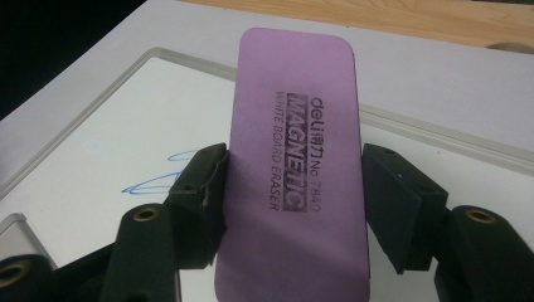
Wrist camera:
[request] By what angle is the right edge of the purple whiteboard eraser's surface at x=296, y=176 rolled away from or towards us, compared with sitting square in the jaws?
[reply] 0 degrees
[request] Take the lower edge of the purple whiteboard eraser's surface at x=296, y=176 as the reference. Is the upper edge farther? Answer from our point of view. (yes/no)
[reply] Yes
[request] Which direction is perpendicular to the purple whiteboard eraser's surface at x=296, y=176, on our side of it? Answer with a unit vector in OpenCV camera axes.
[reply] (0.01, -0.30, -0.95)
